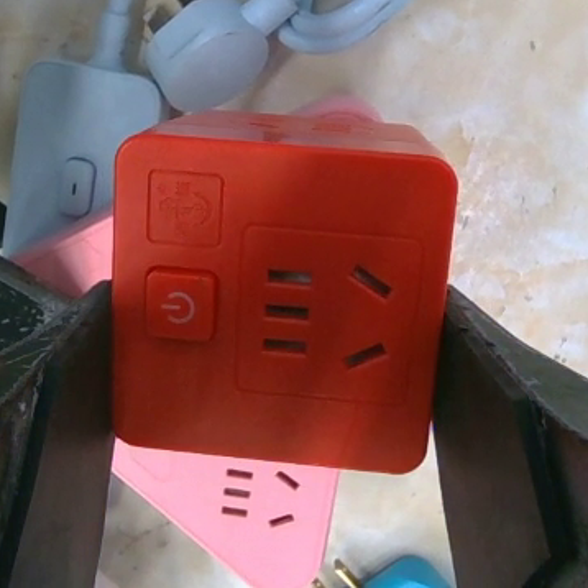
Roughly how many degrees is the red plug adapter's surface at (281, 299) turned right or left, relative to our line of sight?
left by 4 degrees
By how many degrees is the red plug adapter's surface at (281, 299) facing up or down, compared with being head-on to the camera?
down by 21 degrees
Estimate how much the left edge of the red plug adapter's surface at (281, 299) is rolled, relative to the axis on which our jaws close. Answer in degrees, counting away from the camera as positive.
3
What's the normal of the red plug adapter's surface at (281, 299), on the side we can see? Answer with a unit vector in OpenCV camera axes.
(-0.05, 0.34, -0.94)
